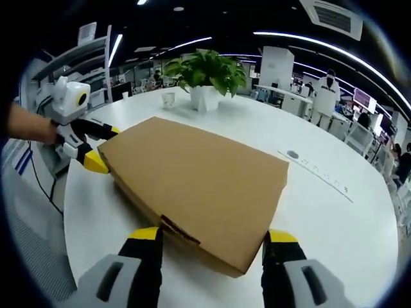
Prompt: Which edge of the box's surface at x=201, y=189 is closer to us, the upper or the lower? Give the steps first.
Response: Normal (right, down, forward): x=-0.01, y=-0.81, z=-0.59
Result: lower

